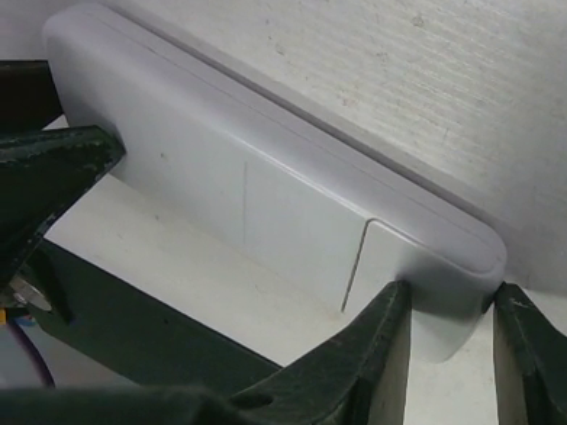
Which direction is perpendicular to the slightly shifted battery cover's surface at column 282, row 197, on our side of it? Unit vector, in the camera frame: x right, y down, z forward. (-0.58, 0.58, -0.57)
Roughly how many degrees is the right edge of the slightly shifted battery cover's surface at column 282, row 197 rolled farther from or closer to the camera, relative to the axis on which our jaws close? Closer by 23°
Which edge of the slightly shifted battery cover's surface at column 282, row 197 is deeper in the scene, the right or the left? Left
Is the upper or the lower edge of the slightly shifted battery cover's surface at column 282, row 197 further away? Lower
